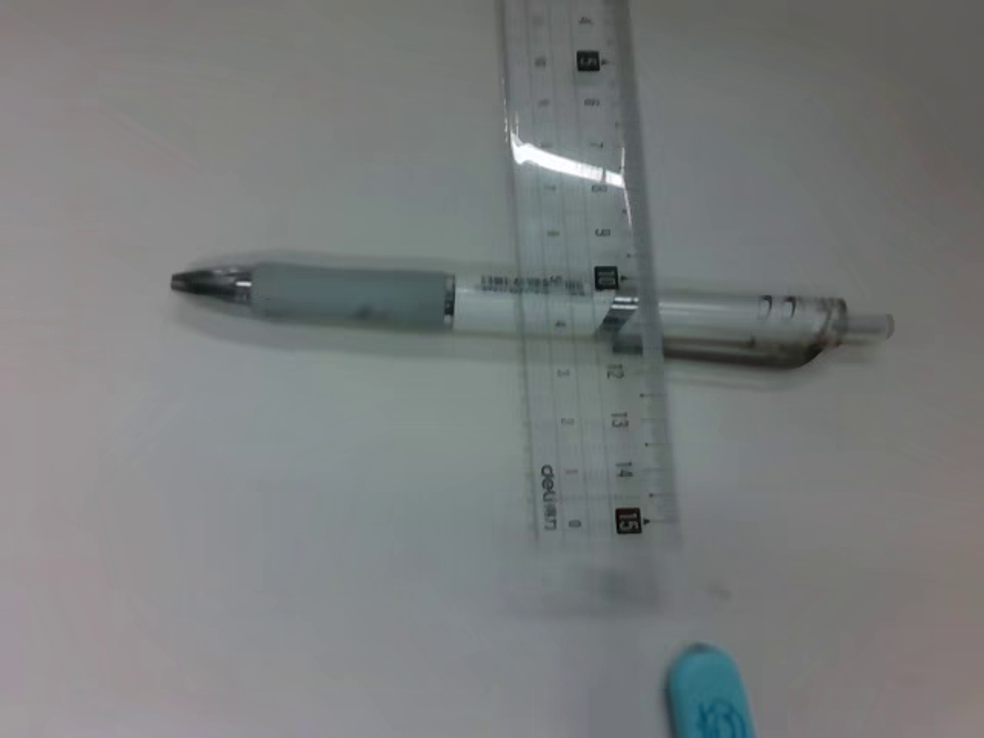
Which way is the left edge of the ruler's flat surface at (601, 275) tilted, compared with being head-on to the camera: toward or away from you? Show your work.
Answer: Normal (right, down, forward): (0.10, -0.27, -0.96)
Result: toward
